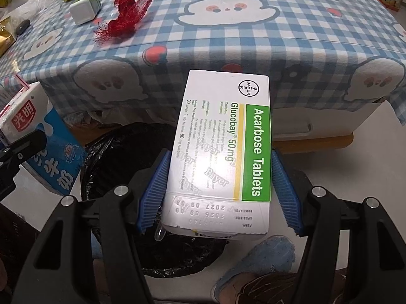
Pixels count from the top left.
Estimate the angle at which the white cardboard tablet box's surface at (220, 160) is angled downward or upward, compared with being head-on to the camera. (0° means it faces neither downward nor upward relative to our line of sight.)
up by 16 degrees
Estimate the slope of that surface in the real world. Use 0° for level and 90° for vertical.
2 degrees
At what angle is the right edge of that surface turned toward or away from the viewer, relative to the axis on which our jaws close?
0 degrees
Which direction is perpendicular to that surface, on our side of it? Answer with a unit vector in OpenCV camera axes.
(-0.09, -0.31, -0.95)
